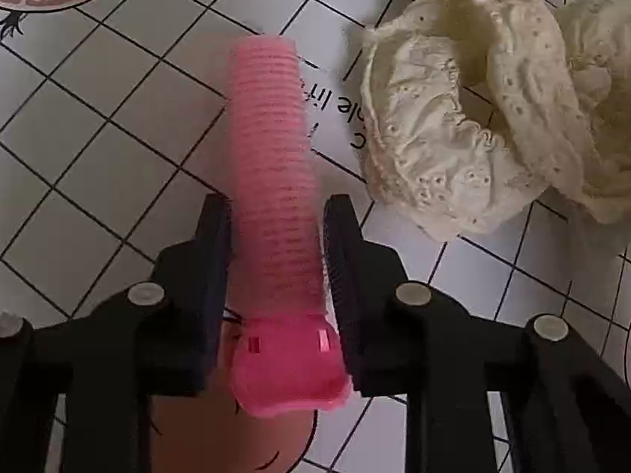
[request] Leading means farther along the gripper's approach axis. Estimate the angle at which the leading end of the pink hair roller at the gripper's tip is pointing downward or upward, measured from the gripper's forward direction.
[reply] 45° up
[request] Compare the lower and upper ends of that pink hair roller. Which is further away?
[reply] upper
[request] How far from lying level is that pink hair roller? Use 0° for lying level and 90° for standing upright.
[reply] 0°
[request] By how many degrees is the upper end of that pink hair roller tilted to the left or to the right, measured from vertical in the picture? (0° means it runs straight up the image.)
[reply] 5° left
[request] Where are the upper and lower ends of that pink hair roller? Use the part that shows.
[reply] (260, 36) and (292, 413)
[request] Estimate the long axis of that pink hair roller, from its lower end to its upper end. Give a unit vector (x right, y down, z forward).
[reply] x=-0.11, y=-0.98, z=0.19
